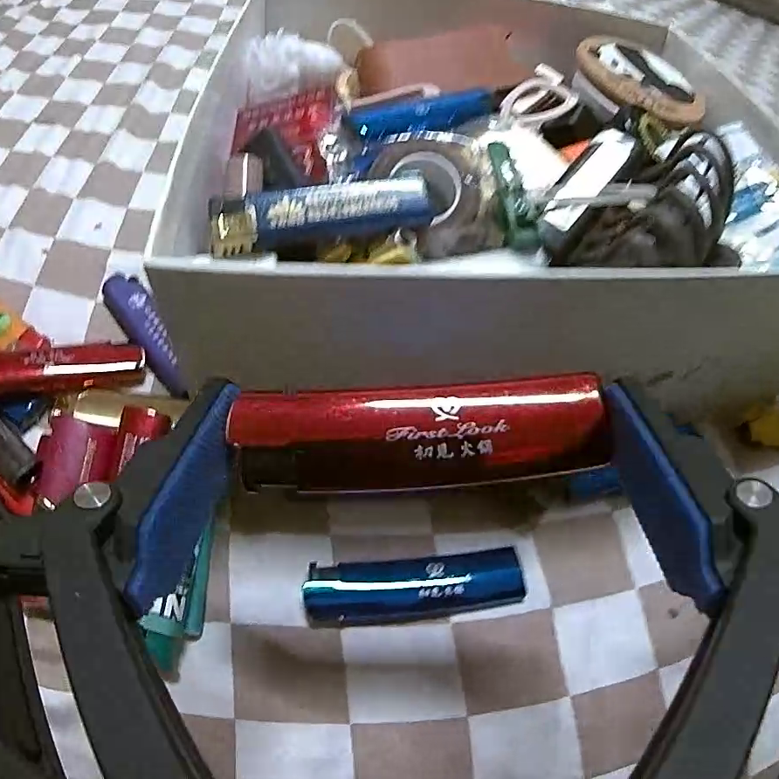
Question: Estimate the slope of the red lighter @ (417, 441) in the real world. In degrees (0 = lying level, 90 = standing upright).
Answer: 9 degrees

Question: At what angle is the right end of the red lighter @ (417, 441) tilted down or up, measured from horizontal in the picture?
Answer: Up by 4 degrees

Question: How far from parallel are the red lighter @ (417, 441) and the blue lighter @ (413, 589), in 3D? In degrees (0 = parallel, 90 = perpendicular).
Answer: 11 degrees

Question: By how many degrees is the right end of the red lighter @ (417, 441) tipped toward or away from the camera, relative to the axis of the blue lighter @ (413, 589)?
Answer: Toward by 11 degrees

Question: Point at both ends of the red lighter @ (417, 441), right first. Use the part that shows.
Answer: (607, 419) and (226, 445)

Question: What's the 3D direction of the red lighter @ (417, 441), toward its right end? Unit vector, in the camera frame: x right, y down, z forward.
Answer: [1.00, -0.06, -0.03]

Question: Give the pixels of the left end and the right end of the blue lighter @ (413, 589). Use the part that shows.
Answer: (302, 597) and (522, 572)

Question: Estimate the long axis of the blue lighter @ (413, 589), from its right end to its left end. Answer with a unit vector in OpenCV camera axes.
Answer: [-0.99, 0.05, -0.16]

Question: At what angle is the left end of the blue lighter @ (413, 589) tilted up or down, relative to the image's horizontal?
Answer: Down by 7 degrees

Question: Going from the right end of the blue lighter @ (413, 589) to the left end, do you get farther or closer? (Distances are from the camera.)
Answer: Closer

